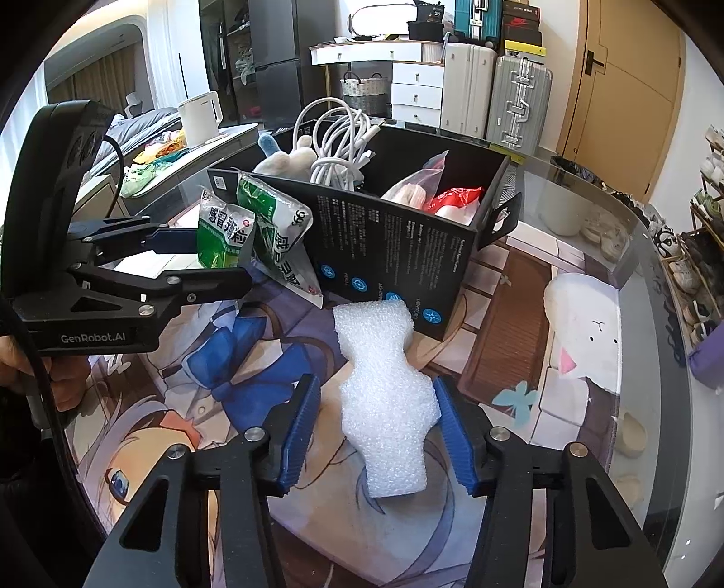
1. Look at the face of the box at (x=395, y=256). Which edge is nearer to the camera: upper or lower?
upper
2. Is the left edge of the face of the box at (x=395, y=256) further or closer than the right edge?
further
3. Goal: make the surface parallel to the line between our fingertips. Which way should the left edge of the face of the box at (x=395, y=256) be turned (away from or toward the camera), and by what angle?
turn it toward the camera by 30 degrees
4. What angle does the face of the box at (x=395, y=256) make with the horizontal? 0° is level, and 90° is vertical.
89 degrees
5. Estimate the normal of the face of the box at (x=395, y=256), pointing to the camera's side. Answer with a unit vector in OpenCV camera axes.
[-0.53, 0.65, -0.55]
